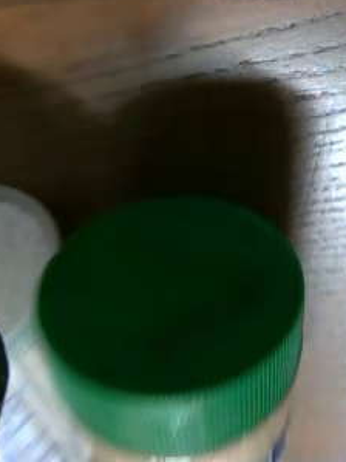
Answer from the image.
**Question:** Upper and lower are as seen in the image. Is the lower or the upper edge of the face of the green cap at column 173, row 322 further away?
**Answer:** upper

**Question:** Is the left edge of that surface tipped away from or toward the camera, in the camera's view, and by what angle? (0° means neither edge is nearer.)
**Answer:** away by 7 degrees

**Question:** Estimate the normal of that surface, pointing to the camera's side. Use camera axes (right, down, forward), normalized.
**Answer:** x=-0.10, y=-0.71, z=-0.70

